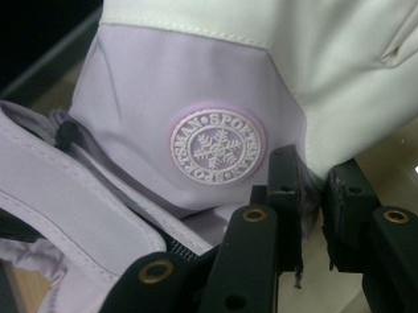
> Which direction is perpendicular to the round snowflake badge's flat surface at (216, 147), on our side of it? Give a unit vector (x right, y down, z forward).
[-0.04, 0.42, -0.91]
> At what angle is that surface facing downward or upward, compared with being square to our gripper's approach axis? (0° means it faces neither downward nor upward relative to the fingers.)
7° down
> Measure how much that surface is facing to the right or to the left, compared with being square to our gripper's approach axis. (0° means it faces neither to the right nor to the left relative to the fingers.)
10° right
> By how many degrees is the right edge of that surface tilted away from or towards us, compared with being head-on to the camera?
1° towards
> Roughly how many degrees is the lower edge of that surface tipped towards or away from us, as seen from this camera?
23° away
